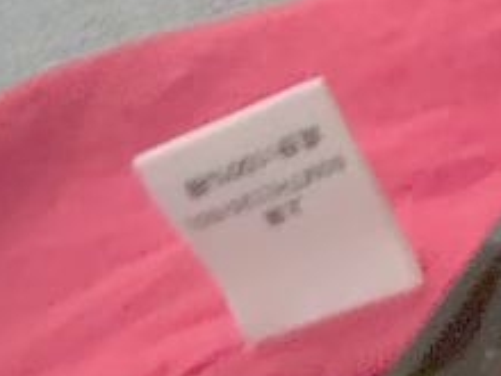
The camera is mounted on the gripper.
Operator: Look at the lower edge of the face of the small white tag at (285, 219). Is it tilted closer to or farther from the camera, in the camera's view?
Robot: Farther
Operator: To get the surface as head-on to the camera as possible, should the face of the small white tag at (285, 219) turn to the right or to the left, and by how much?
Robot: Turn it 7 degrees right
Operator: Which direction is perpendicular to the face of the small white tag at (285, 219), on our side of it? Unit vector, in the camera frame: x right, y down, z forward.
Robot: [-0.13, 0.53, -0.84]
